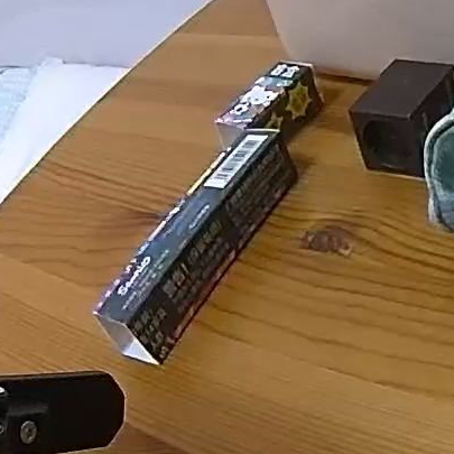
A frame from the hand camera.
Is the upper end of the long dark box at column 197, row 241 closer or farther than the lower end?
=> farther
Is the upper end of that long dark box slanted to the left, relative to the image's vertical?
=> nope
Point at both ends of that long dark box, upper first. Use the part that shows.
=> column 281, row 136 and column 120, row 350
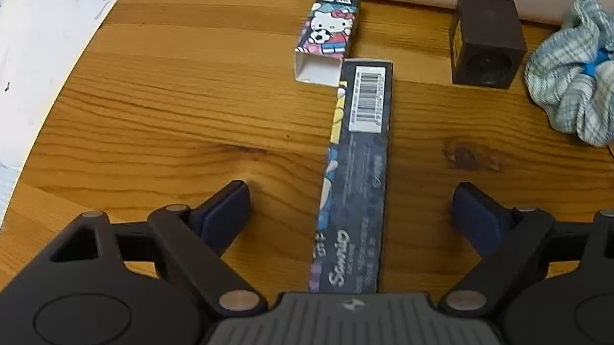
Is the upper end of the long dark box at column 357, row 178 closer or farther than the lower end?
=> farther
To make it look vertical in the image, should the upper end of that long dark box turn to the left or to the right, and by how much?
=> turn it left by 8°
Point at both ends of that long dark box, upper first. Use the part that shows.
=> column 372, row 59 and column 341, row 296
